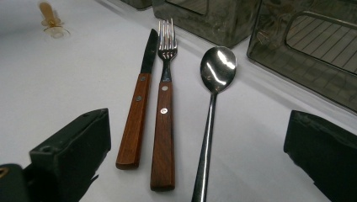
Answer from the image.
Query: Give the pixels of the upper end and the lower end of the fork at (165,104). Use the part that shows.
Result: (168,18) and (161,190)
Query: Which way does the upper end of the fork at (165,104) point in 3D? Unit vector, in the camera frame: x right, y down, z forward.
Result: (-0.02, -0.73, 0.68)
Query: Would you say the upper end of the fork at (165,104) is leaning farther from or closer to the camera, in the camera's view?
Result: Farther.
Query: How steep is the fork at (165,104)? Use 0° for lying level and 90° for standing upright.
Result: 2°.
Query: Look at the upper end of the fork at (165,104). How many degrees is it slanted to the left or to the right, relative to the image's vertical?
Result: Right by 2°.
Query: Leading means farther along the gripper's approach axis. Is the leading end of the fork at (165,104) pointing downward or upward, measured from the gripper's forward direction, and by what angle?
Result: Up by 29°.
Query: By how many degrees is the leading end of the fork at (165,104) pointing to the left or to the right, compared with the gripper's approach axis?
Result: Left by 1°.
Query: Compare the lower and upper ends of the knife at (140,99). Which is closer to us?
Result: Lower.
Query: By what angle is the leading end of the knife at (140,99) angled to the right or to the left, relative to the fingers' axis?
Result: Right by 1°.
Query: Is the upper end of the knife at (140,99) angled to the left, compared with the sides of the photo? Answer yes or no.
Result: No.
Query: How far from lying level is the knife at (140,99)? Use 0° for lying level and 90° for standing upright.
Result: 3°.
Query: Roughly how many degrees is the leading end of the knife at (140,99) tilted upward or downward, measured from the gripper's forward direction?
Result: Up by 29°.
